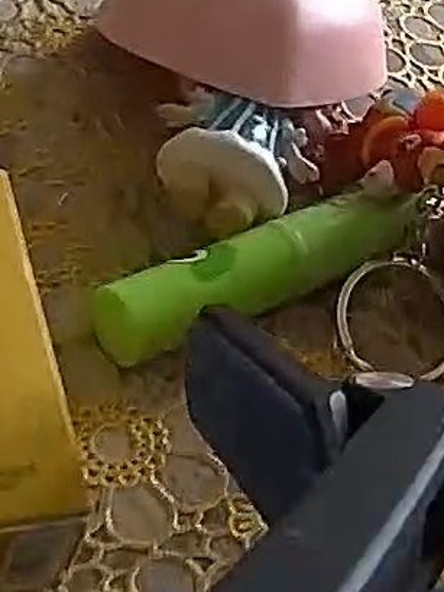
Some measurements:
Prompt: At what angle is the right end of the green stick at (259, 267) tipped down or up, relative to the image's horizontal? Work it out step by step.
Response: Ends: right (423, 197); left (92, 332)
Result: Up by 22 degrees.

